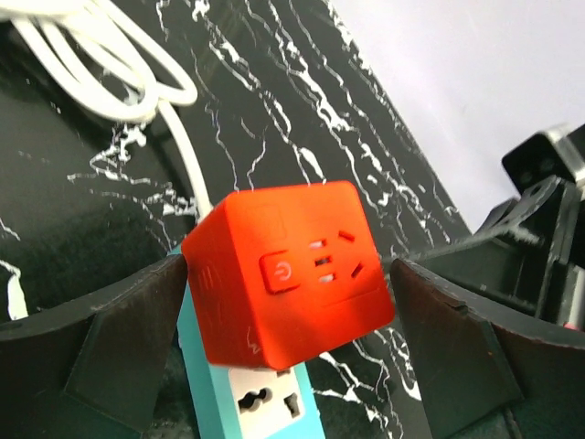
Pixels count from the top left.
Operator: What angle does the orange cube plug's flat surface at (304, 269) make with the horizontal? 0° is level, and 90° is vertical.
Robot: 6°
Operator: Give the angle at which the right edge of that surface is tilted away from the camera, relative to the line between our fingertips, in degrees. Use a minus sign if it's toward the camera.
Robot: 27
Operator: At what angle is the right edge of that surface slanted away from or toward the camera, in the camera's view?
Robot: Away by 30°
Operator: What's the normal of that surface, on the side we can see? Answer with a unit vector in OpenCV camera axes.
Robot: (0.46, -0.28, -0.84)
